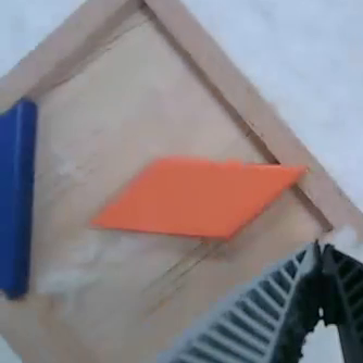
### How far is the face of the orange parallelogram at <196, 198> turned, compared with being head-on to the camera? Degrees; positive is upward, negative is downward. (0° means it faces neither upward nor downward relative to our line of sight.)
-7

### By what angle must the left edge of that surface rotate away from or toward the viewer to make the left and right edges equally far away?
turn it toward the viewer by 16°

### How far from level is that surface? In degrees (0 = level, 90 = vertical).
0°

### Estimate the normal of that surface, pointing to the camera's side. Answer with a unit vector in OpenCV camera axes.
[-0.30, 0.09, -0.95]

